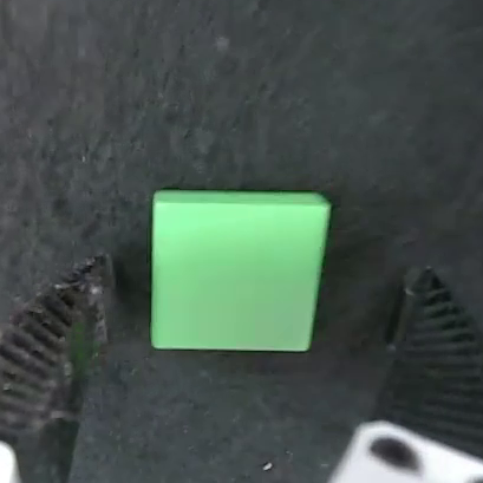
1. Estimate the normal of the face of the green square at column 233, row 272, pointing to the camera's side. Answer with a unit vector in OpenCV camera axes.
x=0.14, y=0.39, z=-0.91
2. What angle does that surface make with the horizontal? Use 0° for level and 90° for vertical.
2 degrees
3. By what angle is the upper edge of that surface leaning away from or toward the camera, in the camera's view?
toward the camera by 26 degrees
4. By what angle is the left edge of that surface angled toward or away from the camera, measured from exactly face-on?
toward the camera by 8 degrees
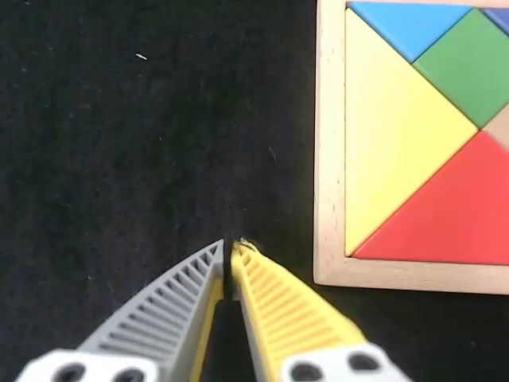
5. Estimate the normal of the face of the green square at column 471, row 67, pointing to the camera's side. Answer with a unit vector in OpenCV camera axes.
x=-0.11, y=-0.07, z=-0.99
